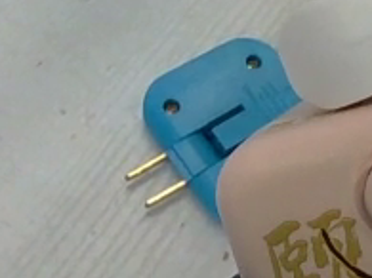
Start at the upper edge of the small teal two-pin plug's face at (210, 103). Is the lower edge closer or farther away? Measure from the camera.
closer
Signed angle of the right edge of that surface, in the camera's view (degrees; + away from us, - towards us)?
3
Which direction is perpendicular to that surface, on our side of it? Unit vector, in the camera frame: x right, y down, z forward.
(0.03, -0.28, -0.96)
